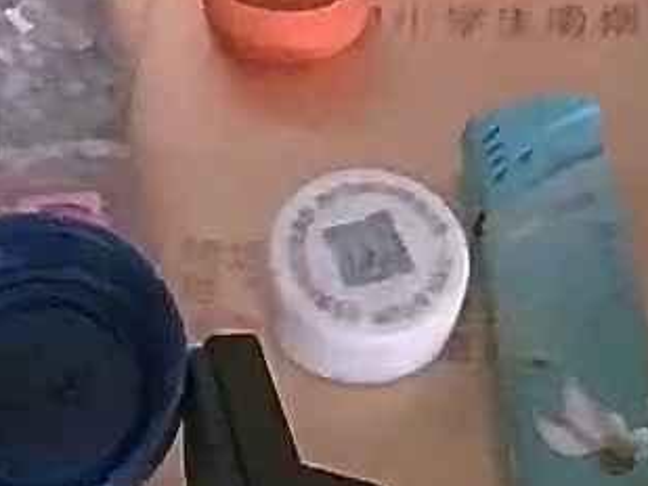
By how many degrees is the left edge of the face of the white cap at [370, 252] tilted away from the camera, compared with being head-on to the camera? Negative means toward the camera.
-5
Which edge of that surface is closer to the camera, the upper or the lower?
lower
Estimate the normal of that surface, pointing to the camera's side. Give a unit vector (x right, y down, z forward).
(0.05, -0.52, -0.86)
